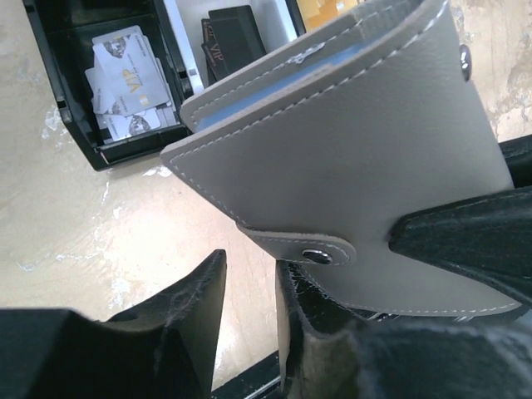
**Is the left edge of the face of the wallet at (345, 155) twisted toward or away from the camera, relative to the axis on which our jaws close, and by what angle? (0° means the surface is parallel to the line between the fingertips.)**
away from the camera by 10°

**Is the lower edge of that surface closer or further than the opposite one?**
further

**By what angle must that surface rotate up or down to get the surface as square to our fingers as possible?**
turn it up by 4°

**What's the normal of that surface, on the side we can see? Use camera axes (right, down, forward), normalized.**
[-0.17, 0.77, -0.61]

